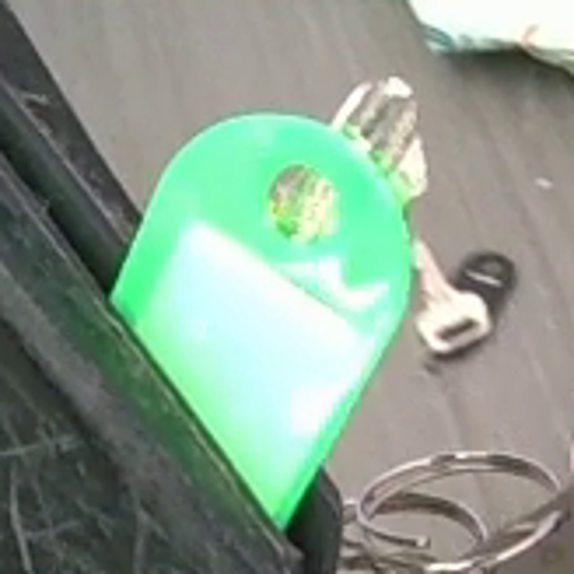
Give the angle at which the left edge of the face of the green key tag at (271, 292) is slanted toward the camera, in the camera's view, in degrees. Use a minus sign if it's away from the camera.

-22

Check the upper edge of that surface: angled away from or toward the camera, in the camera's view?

toward

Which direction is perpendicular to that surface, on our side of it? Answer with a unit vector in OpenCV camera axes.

(-0.36, 0.15, -0.92)

